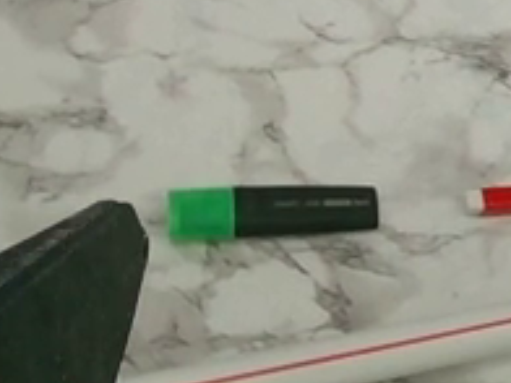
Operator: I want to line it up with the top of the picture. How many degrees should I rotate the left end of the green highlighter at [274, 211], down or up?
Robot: Turn it 2° up
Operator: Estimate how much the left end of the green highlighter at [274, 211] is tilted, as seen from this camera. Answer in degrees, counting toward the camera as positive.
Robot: 7
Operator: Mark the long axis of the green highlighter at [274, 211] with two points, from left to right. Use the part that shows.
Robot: [168, 215] and [377, 207]
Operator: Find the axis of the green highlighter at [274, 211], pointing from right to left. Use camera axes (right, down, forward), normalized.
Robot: [-0.99, 0.02, -0.10]
